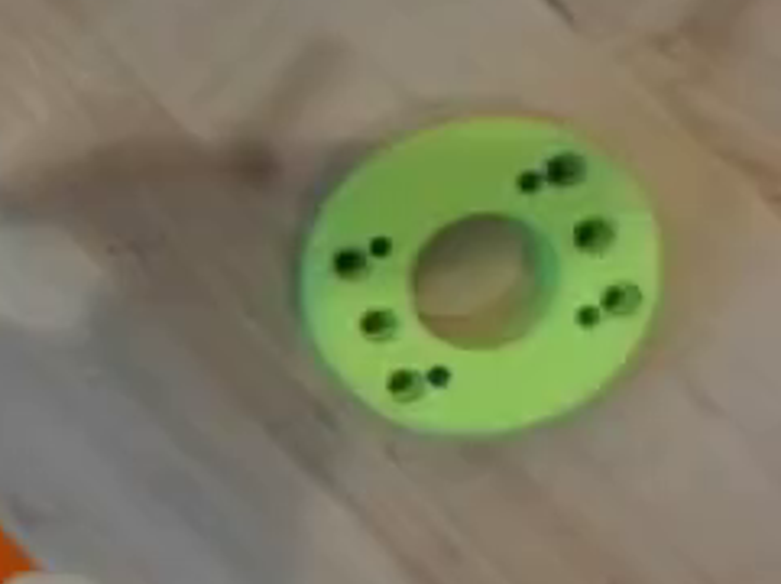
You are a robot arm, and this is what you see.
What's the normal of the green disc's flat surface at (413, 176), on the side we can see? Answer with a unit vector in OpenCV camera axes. [0.26, 0.03, -0.96]
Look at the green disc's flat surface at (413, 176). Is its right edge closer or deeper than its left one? deeper
